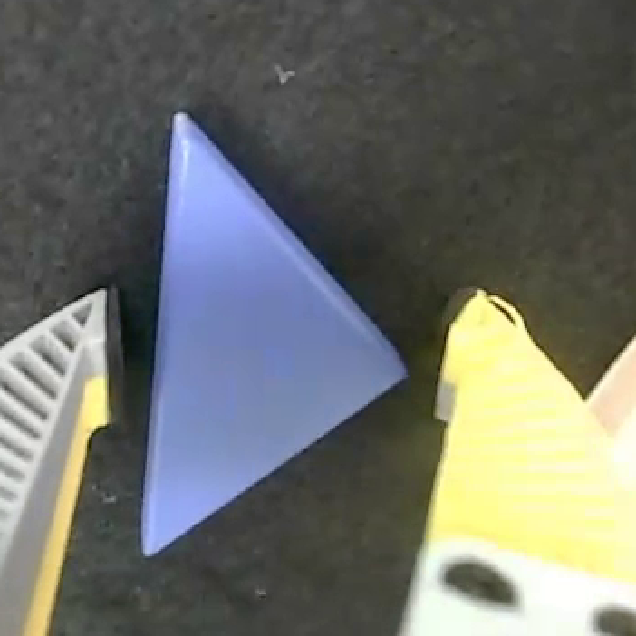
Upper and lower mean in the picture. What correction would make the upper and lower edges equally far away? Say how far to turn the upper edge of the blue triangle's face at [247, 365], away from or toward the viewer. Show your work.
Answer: Normal (right, down, forward): x=0.17, y=0.48, z=-0.86
Result: turn it away from the viewer by 32 degrees
